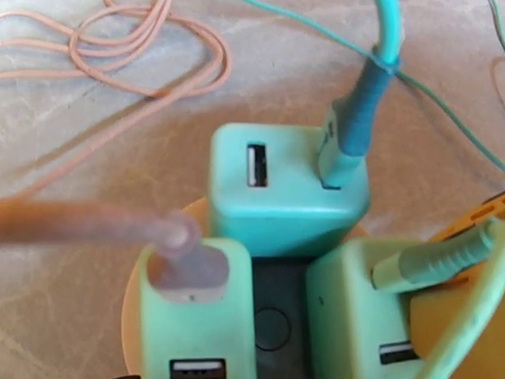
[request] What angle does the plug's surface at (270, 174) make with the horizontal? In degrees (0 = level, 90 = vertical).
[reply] 8°
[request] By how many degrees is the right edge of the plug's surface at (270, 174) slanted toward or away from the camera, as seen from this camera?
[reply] 7° away from the camera
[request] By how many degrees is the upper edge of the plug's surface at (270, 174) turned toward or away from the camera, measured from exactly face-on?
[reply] 28° away from the camera
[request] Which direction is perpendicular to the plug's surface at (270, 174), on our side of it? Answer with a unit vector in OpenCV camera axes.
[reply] (0.06, -0.43, -0.90)
